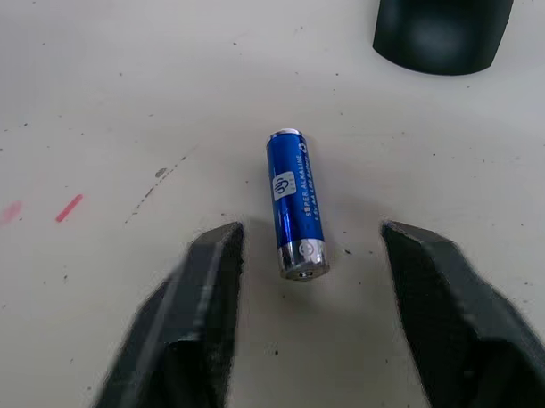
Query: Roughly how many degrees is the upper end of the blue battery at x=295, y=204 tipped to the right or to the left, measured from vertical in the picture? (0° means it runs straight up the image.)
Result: Left by 9°
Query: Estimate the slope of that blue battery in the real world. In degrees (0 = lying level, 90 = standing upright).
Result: 1°
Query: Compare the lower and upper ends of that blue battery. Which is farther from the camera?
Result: Upper
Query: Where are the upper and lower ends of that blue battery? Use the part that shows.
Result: x=283, y=129 and x=308, y=280
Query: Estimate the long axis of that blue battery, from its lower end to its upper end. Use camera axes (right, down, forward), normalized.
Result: (-0.11, -0.86, 0.50)
